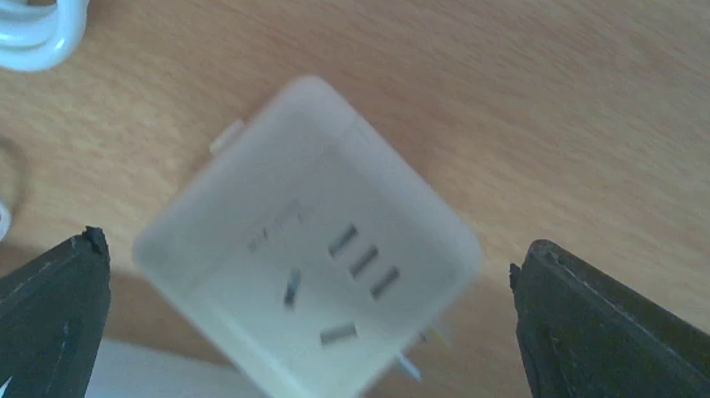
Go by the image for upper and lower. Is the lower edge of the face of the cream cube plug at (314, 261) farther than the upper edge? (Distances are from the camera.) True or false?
true
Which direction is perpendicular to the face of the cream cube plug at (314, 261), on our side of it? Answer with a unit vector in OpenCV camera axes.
x=0.18, y=0.22, z=-0.96
